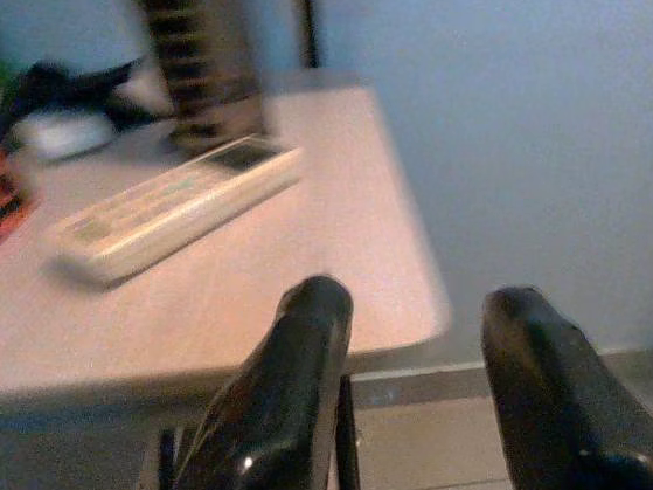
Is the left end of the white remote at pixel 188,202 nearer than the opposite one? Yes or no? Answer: Yes.
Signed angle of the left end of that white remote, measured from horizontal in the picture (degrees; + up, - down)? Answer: -28
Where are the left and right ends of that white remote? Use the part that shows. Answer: 62,268 and 297,145
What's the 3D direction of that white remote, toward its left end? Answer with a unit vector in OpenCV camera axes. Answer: x=-0.61, y=0.48, z=-0.63
